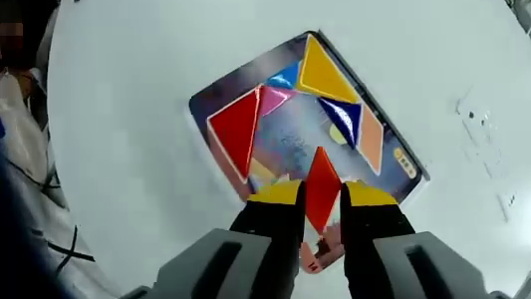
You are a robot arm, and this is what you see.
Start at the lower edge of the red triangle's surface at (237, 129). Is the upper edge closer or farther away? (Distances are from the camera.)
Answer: farther away
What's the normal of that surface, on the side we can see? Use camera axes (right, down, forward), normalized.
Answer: x=-0.04, y=-0.07, z=-1.00
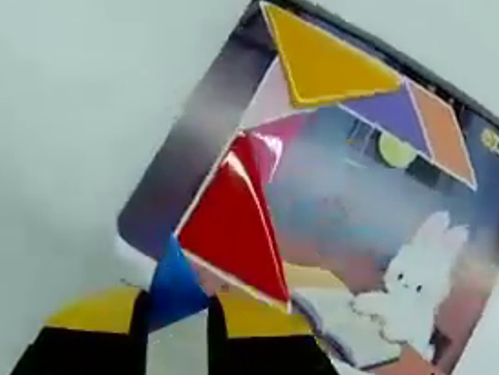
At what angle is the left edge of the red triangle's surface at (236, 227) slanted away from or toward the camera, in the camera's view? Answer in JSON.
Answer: {"direction": "toward", "degrees": 2}
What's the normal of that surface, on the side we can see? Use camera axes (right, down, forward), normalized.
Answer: x=0.07, y=-0.11, z=-0.99
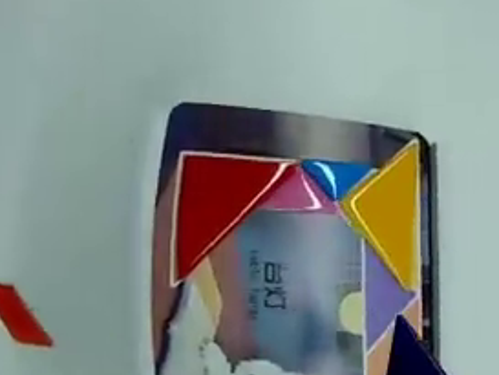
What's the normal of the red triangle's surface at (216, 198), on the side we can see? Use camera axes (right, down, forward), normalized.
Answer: x=0.06, y=-0.22, z=-0.97
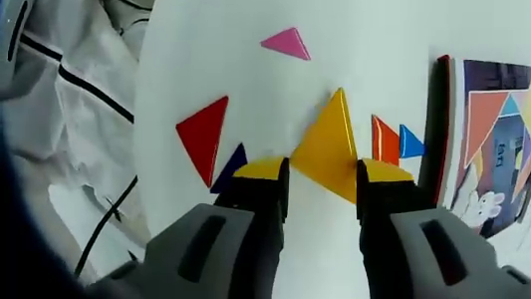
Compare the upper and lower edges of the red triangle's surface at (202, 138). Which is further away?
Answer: the lower edge
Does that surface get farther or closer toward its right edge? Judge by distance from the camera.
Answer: closer
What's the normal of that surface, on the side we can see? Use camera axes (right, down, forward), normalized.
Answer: x=-0.22, y=0.24, z=-0.95
